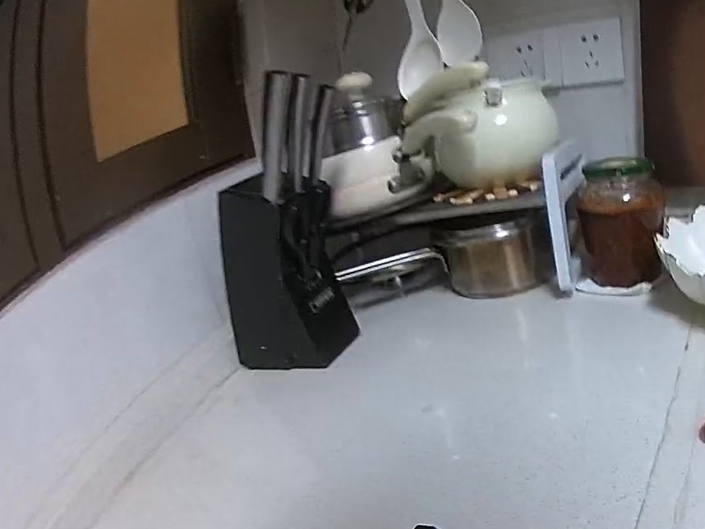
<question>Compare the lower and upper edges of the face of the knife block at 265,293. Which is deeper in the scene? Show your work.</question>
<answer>Normal (right, down, forward): [-0.55, 0.40, -0.73]
Result: The lower edge.</answer>
